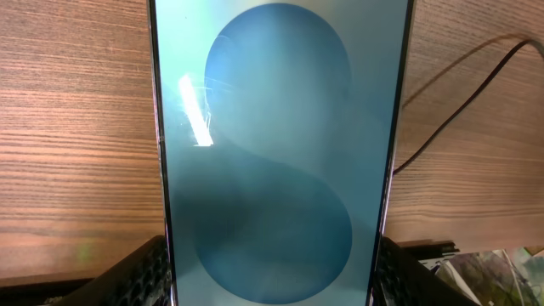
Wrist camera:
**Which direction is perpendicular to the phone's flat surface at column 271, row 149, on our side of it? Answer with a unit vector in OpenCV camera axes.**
x=0.03, y=0.26, z=-0.97

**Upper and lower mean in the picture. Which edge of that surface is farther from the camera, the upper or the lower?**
lower

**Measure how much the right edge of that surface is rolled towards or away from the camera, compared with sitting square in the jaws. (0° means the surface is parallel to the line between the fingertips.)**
2 degrees away

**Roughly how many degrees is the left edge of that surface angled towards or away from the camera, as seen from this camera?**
1 degree towards

